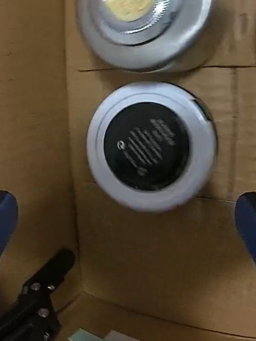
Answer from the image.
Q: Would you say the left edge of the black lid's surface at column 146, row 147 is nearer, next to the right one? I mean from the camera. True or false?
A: False.
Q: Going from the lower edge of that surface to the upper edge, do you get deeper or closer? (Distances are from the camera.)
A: Closer.
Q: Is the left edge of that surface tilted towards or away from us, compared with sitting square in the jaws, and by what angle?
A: Away by 25 degrees.
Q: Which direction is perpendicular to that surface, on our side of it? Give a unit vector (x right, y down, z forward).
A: (-0.41, 0.20, -0.89)
